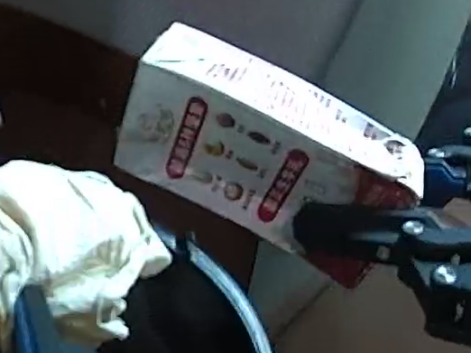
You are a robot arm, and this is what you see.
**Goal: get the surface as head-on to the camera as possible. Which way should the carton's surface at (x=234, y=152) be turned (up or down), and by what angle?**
Turn it 36 degrees up

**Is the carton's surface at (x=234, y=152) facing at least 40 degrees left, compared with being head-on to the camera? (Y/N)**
N

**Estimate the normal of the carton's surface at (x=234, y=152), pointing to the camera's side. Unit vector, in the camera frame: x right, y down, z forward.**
x=-0.24, y=0.60, z=-0.76

